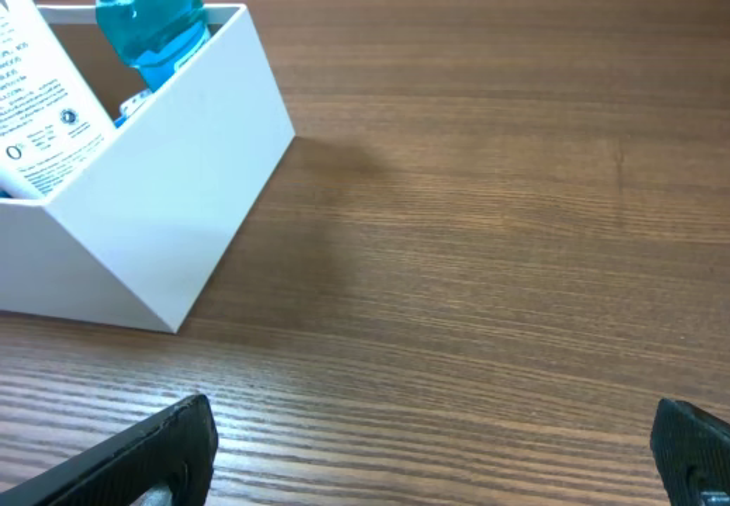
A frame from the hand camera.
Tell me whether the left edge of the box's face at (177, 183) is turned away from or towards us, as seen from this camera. Towards us.
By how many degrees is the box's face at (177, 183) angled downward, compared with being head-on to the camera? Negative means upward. 6
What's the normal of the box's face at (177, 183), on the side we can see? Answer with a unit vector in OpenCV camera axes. x=0.94, y=0.12, z=-0.31
